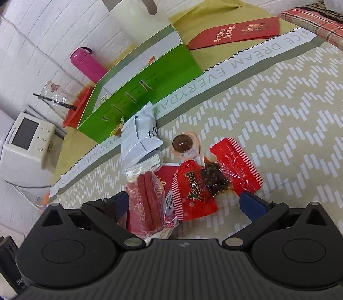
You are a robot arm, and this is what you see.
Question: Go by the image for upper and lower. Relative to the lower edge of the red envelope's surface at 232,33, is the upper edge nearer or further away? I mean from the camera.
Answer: Further away

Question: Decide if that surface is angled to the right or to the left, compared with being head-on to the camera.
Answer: To the left

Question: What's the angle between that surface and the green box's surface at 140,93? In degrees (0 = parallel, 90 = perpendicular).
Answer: 89°

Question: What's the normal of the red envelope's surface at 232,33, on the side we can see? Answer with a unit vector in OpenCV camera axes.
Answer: x=-0.59, y=-0.44, z=-0.68

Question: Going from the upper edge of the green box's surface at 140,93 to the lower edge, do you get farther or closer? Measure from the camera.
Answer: Farther

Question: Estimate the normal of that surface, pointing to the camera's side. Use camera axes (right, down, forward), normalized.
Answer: x=0.11, y=0.78, z=-0.62

